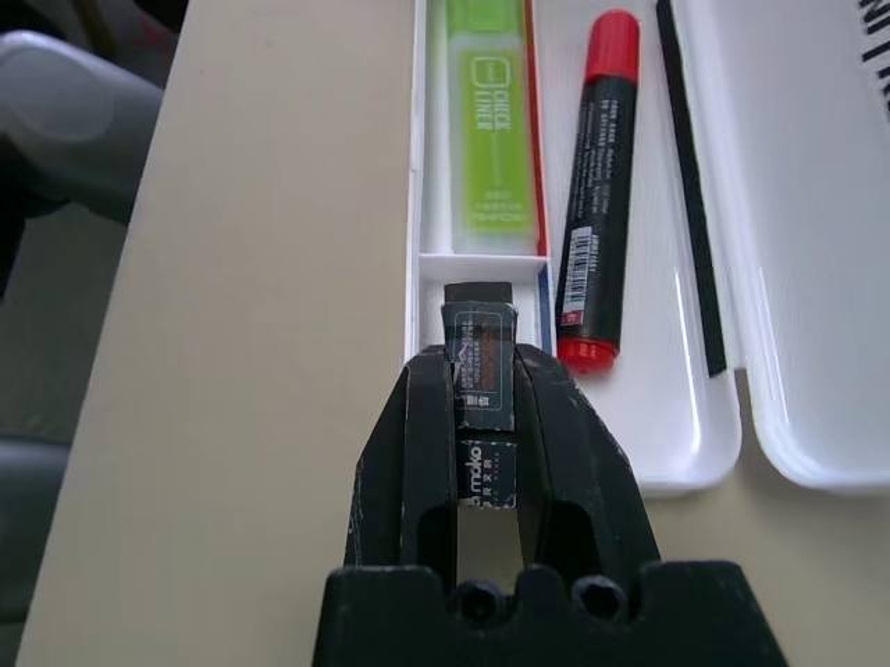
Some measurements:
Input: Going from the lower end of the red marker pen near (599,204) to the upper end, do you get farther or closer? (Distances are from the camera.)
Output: Farther
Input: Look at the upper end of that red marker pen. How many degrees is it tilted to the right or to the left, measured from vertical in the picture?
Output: Right by 5°
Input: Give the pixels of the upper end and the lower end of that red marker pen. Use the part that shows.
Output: (616,10) and (584,372)
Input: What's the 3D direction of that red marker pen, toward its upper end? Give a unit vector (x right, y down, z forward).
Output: [0.17, -0.94, 0.30]
